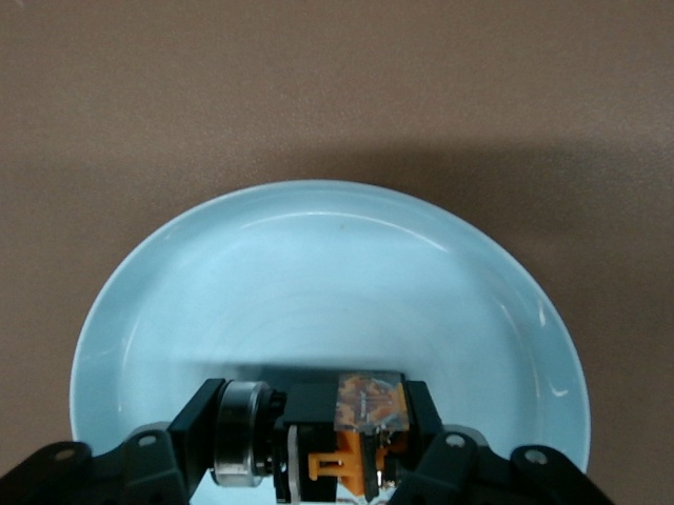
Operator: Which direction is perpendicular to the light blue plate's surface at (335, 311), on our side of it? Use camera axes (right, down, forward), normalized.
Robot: (-0.10, 0.21, -0.97)
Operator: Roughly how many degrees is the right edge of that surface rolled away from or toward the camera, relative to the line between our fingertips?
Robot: 5 deg toward
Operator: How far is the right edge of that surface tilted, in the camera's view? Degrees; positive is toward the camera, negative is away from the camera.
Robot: 6
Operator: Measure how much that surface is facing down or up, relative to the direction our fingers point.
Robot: 8 deg down
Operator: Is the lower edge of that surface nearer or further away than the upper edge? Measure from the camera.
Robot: further away
